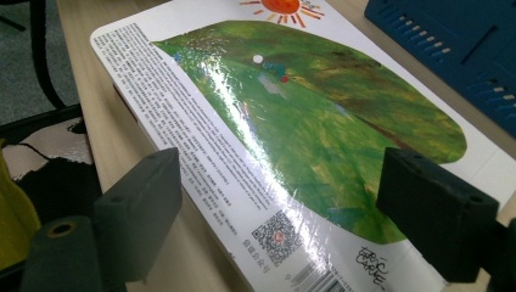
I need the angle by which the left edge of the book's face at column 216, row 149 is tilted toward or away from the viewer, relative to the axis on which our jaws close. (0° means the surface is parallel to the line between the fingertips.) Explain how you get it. Normal (right, down, forward): x=0.18, y=-0.45, z=-0.88
Line between the fingertips: x=1.00, y=0.01, z=0.01
Result: Toward by 10°
